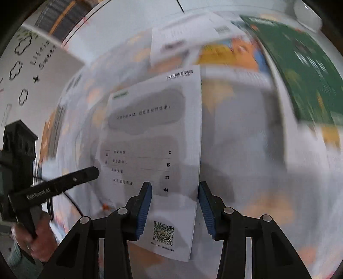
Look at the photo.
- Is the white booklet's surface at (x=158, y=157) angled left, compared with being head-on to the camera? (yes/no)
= Yes
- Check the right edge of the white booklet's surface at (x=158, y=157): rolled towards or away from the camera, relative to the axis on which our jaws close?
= Towards
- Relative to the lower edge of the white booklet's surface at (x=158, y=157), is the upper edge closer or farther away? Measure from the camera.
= Farther away
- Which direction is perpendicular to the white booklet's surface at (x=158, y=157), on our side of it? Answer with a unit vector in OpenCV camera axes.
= x=-0.46, y=-0.24, z=-0.86
